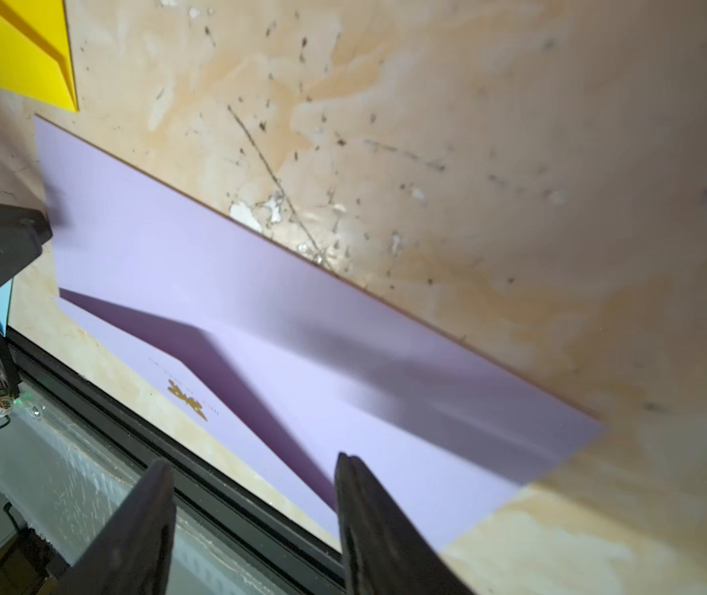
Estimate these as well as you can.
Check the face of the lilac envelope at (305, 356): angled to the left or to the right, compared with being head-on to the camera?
left
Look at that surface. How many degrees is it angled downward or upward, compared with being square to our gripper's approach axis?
down by 1°
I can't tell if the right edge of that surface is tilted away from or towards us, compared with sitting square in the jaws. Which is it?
towards
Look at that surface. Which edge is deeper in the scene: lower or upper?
lower
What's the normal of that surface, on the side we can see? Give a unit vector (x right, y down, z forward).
(-0.29, 0.41, -0.86)
